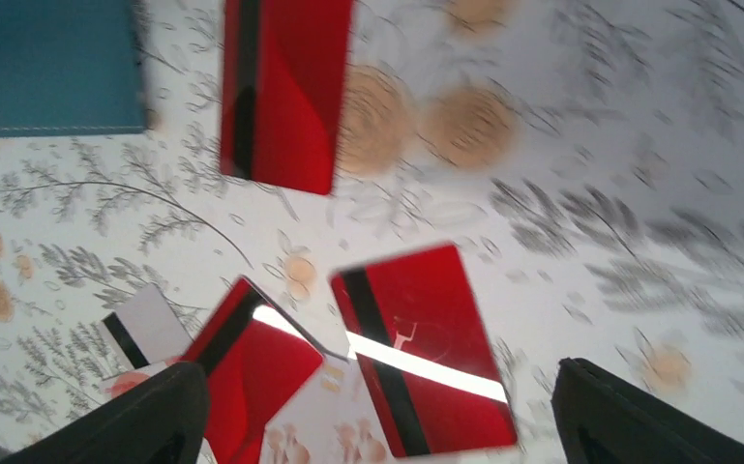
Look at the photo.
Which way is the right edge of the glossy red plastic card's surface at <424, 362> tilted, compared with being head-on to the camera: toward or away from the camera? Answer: Toward the camera.
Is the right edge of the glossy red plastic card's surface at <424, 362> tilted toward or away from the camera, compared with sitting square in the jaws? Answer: Toward the camera.
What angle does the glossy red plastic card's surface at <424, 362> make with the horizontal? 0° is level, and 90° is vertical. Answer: 1 deg.
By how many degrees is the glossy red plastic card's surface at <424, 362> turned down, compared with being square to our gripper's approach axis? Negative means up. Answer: -12
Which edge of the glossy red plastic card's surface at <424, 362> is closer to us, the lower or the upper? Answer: The upper edge.
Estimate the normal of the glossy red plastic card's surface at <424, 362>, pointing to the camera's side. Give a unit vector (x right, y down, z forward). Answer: (-0.32, 0.21, -0.92)
